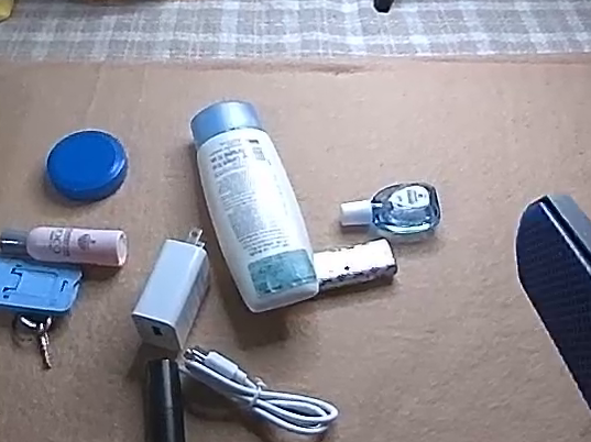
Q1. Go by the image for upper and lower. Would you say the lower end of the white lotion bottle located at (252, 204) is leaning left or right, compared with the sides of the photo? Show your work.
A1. Ends: lower (286, 306); upper (217, 102)
Result: Right

